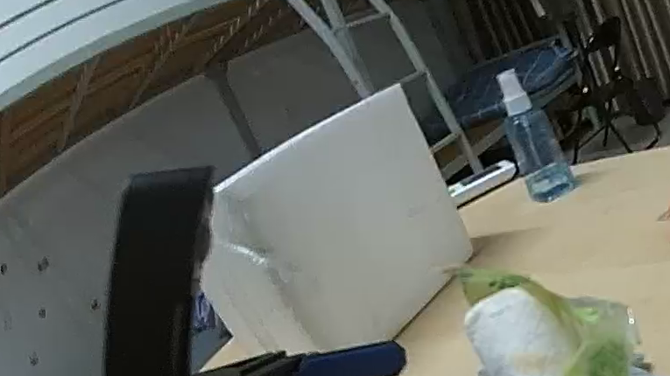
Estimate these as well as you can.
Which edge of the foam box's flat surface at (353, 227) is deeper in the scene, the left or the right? Right.
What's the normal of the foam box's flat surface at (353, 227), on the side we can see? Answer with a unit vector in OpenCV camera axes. x=0.52, y=-0.16, z=-0.84
